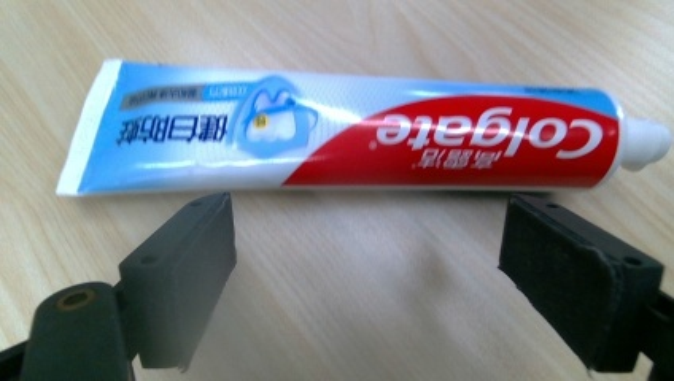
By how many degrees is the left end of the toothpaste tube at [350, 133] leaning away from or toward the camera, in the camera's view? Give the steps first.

Ends: left [50, 118]; right [669, 150]
Axis, right to left (right, down, forward): [-1.00, -0.06, 0.05]
Result: 3° away.

